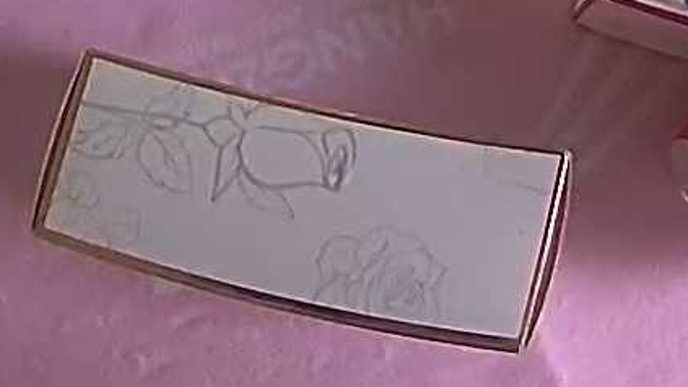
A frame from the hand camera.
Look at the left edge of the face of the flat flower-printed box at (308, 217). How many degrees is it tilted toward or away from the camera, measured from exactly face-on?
5 degrees away.

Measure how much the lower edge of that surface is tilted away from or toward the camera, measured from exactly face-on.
3 degrees away.

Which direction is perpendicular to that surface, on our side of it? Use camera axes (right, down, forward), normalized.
(-0.05, 0.02, -1.00)

